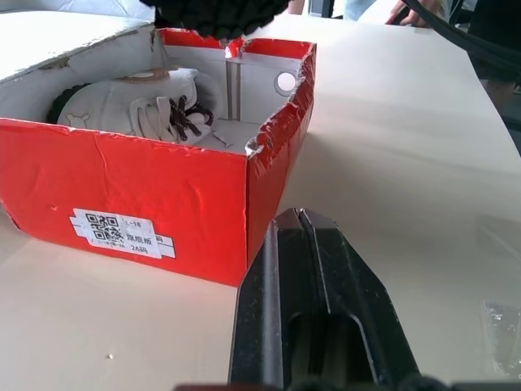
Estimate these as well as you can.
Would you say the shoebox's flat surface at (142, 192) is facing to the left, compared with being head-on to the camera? Yep.
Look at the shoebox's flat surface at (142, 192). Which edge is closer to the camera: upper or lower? The upper edge.
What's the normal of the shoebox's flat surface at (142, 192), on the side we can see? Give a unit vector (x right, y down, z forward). (-0.27, 0.56, -0.78)
